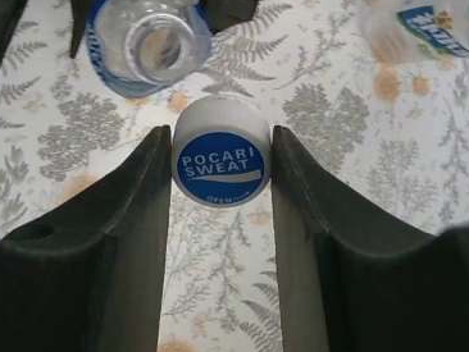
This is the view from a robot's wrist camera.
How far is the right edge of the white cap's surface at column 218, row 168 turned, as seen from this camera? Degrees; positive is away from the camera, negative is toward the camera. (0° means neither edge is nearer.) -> 0
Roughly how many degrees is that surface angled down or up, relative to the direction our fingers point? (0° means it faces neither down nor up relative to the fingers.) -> 28° up
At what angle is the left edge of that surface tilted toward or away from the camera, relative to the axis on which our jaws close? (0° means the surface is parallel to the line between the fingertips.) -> 1° toward the camera
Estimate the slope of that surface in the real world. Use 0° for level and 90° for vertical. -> 27°
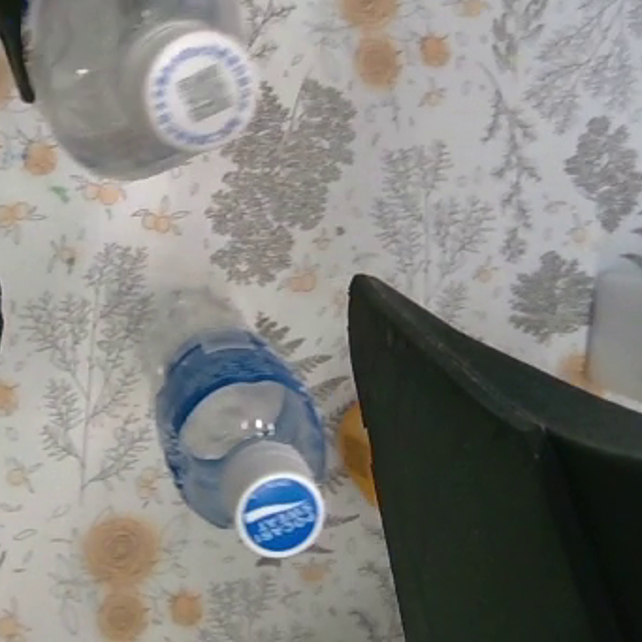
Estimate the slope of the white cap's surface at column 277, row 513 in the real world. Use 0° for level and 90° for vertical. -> 2°
